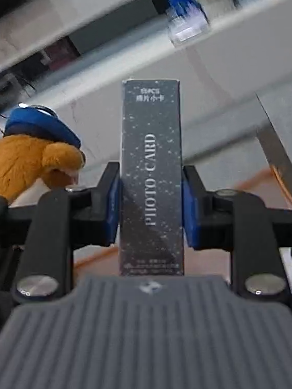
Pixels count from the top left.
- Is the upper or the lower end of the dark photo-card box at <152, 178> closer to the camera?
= The lower end.
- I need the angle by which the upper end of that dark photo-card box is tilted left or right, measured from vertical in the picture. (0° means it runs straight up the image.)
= Right by 1 degree.
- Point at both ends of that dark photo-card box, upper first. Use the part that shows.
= <153, 79> and <150, 276>
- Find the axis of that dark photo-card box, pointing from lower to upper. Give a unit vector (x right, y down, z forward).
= [0.02, -0.97, 0.22]
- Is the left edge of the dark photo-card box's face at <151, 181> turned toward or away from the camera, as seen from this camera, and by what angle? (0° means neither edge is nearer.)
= Away from the camera by 1 degree.
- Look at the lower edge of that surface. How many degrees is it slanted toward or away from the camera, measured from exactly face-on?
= Toward the camera by 14 degrees.
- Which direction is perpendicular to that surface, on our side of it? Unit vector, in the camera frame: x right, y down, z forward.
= [-0.03, -0.22, -0.98]
